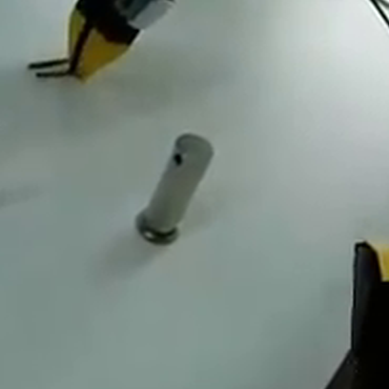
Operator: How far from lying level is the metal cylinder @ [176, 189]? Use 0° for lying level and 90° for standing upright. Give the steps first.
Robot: Ends: lower [150, 240]; upper [200, 136]
Axis, upper to lower (right, down, forward): (-0.34, 0.67, 0.66)
Up: (0.34, -0.66, -0.67)
Result: 89°
